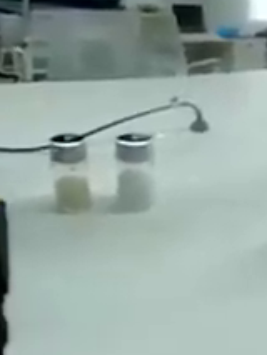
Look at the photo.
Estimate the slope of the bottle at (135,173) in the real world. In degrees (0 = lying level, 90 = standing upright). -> 88°
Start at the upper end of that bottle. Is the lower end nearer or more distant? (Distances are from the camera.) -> more distant
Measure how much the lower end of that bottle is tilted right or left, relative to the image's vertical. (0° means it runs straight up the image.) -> 3° right
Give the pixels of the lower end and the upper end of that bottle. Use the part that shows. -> (138,212) and (134,134)
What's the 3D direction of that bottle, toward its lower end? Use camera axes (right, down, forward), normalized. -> x=0.04, y=0.90, z=0.44
